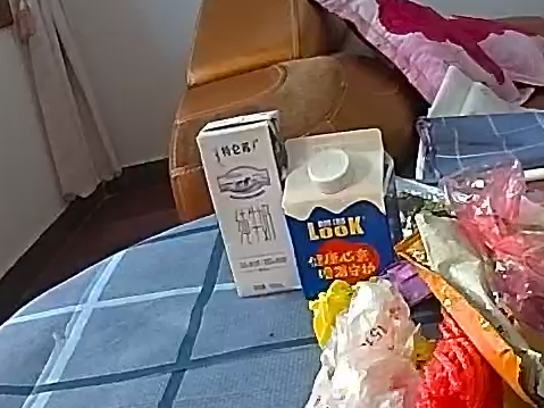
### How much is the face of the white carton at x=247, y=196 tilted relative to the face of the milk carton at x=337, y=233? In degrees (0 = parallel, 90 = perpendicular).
2°

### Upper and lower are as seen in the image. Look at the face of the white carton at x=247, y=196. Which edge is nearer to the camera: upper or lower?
upper

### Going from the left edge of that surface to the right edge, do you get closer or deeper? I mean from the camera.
closer

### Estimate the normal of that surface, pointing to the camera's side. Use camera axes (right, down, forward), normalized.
x=-0.20, y=0.37, z=-0.91

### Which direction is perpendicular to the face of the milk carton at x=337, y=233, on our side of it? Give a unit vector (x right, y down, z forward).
x=-0.22, y=0.39, z=-0.90

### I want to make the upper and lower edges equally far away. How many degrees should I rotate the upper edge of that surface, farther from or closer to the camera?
turn it farther from the camera by 25°

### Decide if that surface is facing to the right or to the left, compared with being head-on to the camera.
left

